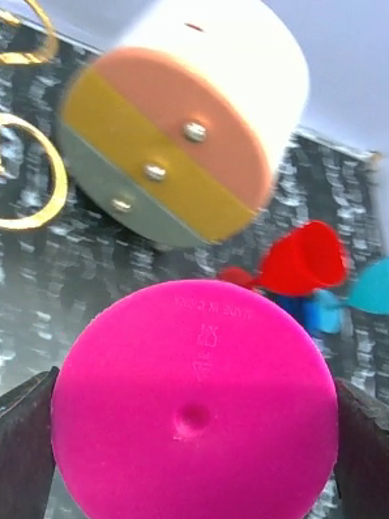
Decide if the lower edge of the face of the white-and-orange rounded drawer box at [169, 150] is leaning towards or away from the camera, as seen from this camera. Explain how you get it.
Normal (right, down, forward): (-0.34, 0.69, -0.64)
Result: Away
